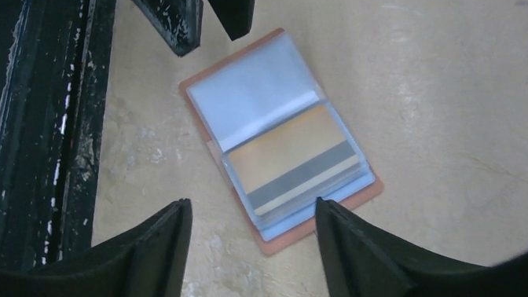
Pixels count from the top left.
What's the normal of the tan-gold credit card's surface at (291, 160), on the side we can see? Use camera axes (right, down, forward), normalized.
[-0.15, -0.27, -0.95]
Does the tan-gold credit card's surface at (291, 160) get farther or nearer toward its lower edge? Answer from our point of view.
Nearer.
